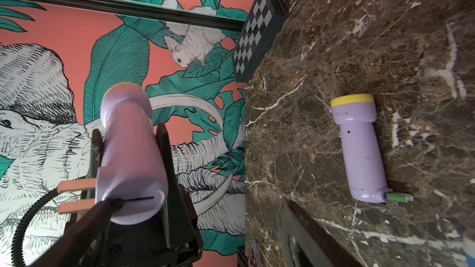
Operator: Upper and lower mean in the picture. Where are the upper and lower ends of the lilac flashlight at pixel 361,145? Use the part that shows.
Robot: 352,94 and 370,202
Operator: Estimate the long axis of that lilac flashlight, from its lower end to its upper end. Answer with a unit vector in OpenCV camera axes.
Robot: [-0.04, -1.00, 0.02]
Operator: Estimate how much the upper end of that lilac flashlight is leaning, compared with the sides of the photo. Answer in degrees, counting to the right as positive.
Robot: -9
